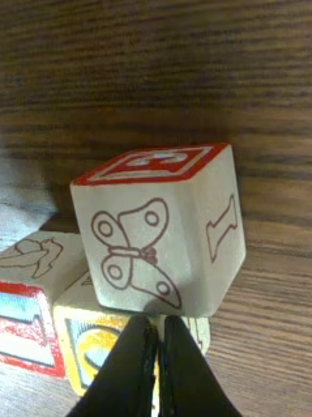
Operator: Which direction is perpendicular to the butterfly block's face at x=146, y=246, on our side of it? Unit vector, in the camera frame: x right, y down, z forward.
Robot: x=-0.40, y=0.36, z=-0.84
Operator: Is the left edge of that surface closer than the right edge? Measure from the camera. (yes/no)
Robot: no
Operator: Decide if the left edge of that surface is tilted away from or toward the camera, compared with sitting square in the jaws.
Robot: away
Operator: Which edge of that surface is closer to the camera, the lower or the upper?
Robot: upper
